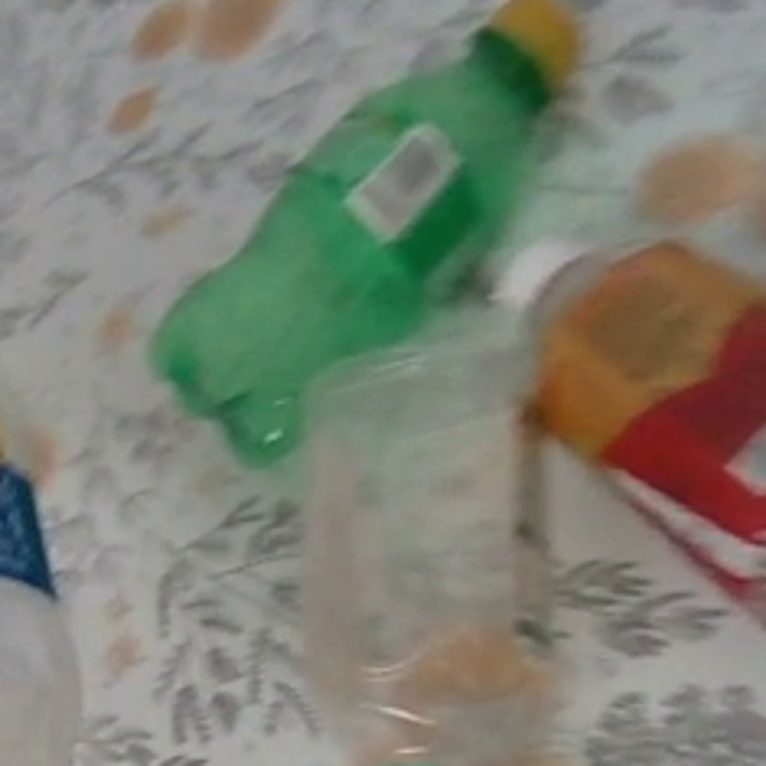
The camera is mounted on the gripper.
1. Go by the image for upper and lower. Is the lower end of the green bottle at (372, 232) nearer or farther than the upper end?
Nearer.
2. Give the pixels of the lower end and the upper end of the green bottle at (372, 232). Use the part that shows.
(193, 412) and (580, 24)
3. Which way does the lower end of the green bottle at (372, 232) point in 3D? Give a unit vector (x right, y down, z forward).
[-0.66, 0.65, -0.38]
